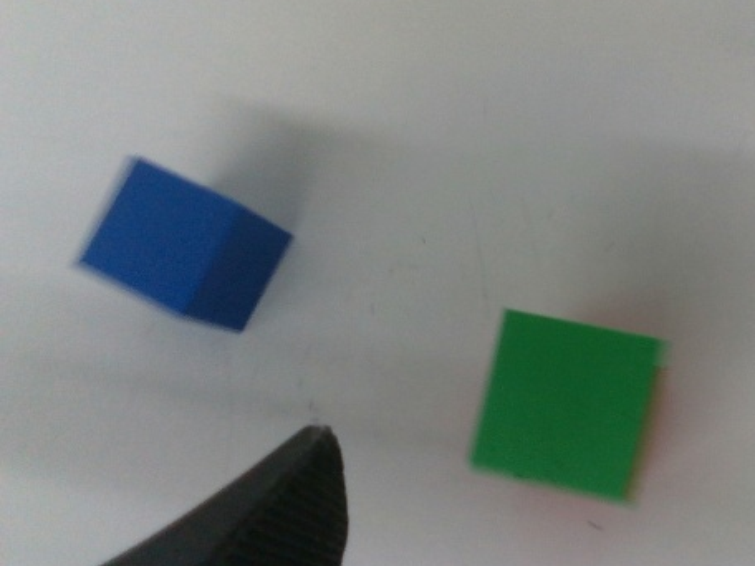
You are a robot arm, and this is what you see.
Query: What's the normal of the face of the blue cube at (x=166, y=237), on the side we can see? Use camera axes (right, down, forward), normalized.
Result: (-0.20, -0.14, -0.97)
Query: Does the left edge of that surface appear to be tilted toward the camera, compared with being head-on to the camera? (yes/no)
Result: No.
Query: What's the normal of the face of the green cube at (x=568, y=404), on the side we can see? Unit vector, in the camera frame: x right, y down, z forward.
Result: (-0.26, -0.22, -0.94)
